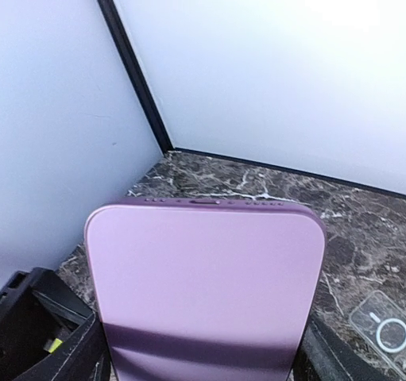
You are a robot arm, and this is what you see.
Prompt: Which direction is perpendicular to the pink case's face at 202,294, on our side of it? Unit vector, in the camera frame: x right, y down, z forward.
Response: (-0.06, 0.21, -0.98)

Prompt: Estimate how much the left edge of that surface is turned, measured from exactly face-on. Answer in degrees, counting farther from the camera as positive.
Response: 4

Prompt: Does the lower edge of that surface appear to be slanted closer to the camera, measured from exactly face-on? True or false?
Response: false

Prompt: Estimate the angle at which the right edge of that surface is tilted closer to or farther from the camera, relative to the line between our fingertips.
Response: closer by 3 deg

